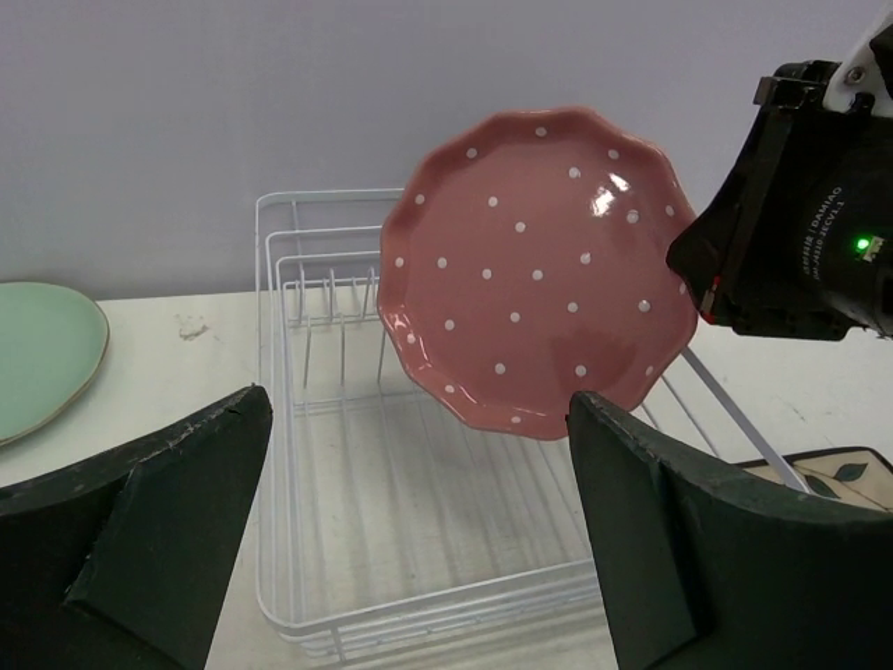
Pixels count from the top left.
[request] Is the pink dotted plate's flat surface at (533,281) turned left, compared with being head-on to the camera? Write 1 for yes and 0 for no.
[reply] 1
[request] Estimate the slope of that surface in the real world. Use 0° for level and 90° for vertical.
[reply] 51°.
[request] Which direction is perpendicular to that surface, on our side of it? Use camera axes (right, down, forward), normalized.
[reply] [-0.34, -0.04, -0.94]
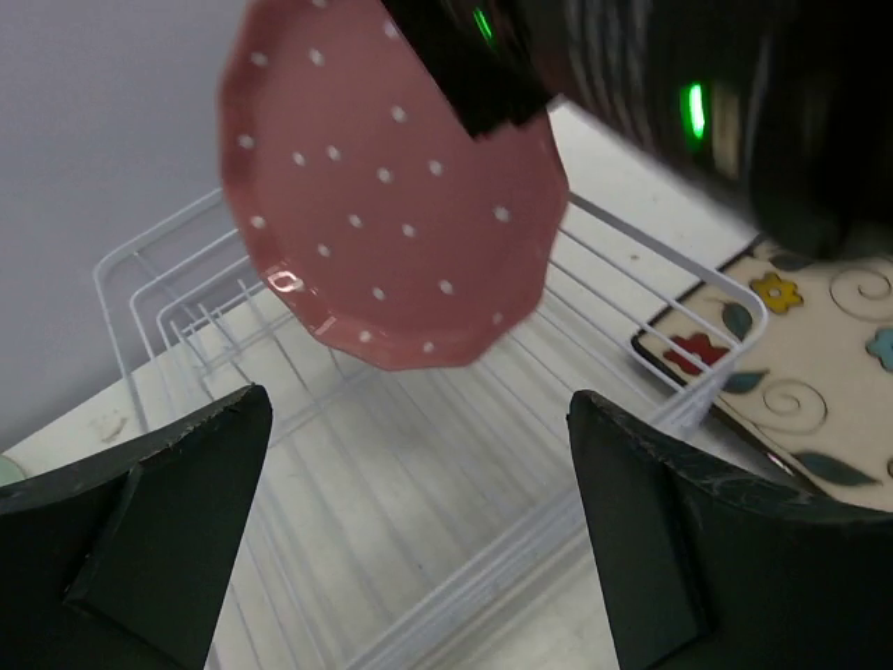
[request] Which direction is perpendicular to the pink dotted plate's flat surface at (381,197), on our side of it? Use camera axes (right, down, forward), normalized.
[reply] [-0.44, 0.40, -0.80]
